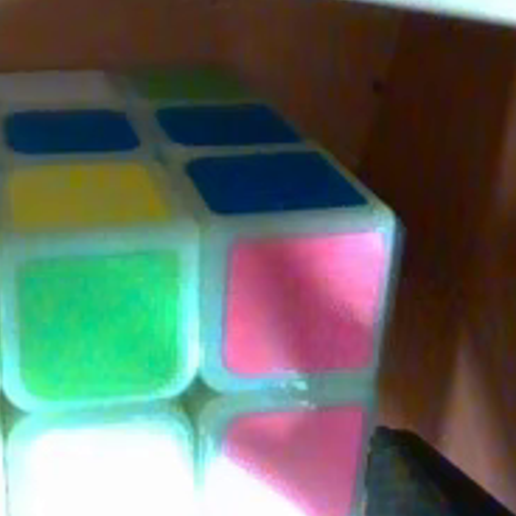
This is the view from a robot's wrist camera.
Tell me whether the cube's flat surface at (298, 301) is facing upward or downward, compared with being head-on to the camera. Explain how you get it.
Normal (right, down, forward): [0.30, 0.33, -0.90]
Result: downward
